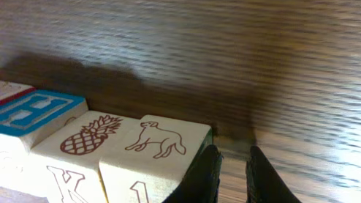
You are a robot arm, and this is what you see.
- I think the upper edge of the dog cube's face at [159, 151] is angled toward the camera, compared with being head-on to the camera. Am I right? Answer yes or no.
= No
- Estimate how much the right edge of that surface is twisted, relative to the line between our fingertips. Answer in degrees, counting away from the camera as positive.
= 1
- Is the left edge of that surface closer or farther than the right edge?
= Farther
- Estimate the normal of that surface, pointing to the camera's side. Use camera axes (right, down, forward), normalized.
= [-0.08, -0.83, -0.55]
